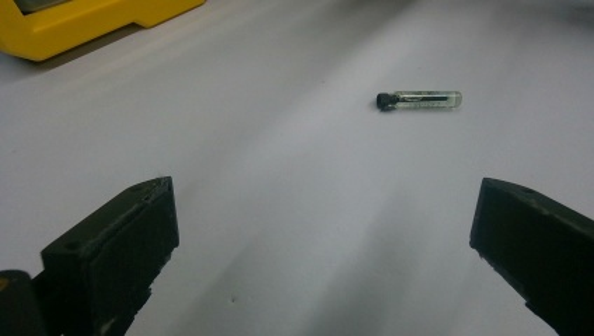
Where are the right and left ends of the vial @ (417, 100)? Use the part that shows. (461, 98) and (377, 102)
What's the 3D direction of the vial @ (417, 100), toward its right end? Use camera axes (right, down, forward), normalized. x=0.99, y=-0.07, z=0.10
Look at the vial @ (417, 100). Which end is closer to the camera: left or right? left
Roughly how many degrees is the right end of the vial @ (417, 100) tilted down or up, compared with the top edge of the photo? 2 degrees up
